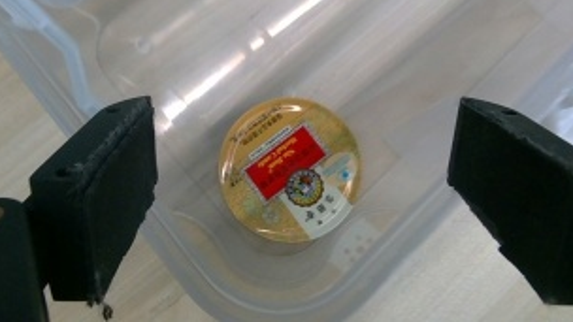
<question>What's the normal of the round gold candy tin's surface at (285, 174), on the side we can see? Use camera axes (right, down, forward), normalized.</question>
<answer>x=0.03, y=-0.08, z=-1.00</answer>
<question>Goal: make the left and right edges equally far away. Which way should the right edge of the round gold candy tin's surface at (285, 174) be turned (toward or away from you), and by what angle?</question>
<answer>turn it 1° toward me</answer>
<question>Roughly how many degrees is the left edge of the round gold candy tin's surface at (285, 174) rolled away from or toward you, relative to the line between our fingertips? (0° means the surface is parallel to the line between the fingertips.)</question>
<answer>1° away from me</answer>
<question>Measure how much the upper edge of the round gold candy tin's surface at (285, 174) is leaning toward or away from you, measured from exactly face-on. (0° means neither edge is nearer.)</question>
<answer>3° away from me</answer>
